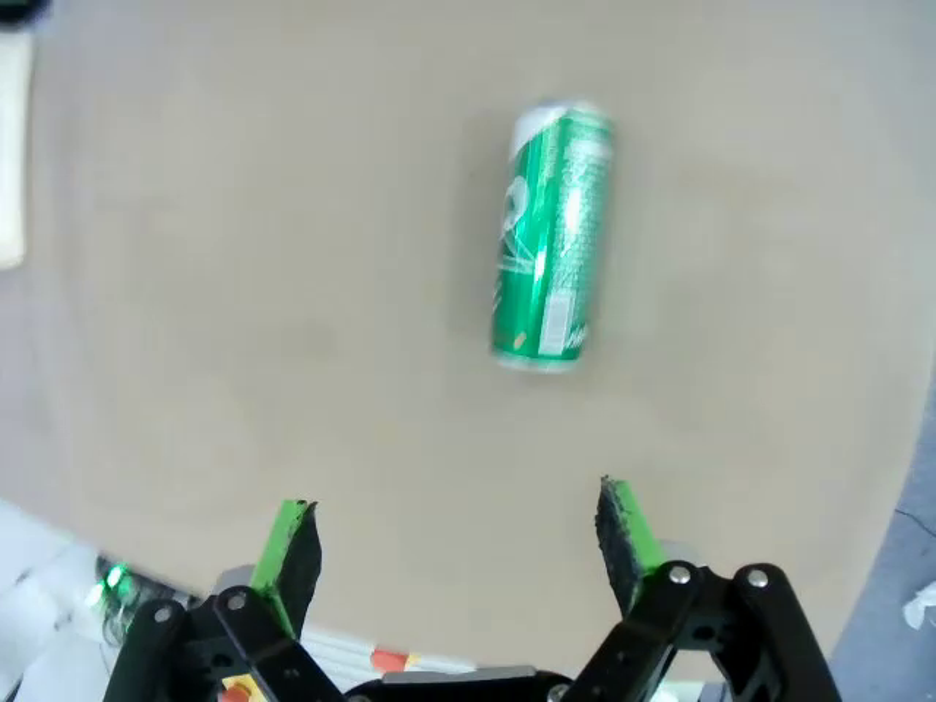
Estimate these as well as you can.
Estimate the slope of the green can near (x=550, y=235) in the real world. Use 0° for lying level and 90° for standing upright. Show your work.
Ends: upper (x=564, y=100); lower (x=533, y=370)
Axis, lower to upper (right, down, forward): x=0.10, y=-0.96, z=-0.26
Up: x=-0.22, y=0.21, z=-0.95
Result: 1°
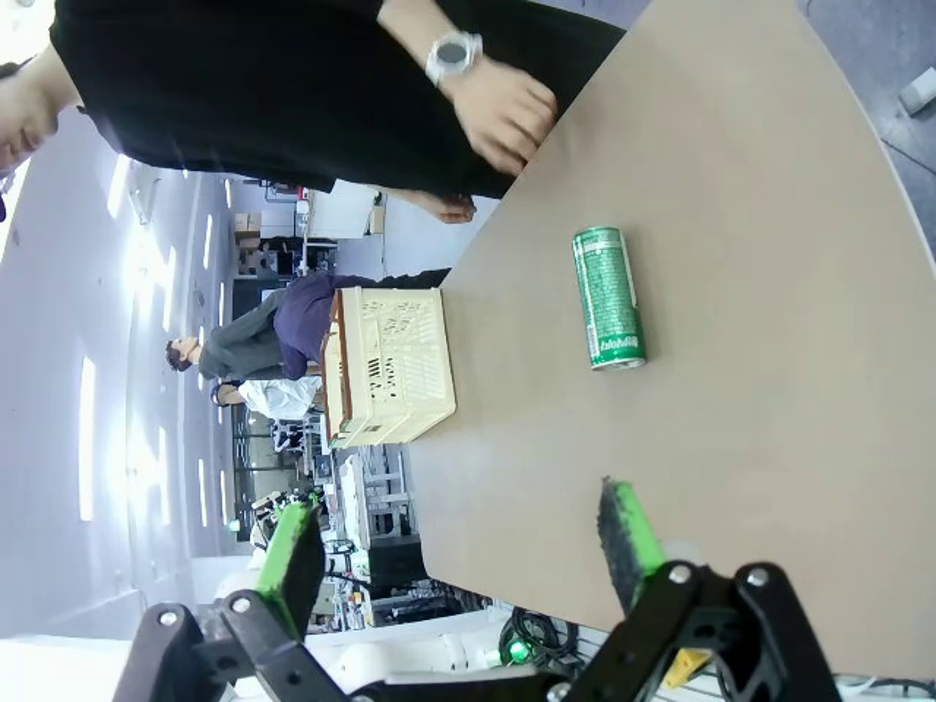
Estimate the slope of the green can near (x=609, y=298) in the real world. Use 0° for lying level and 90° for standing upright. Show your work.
Ends: lower (x=620, y=369); upper (x=596, y=227)
Axis, upper to lower (right, down, forward): x=0.11, y=0.98, z=-0.16
Up: x=-0.93, y=0.02, z=-0.37
Result: 1°
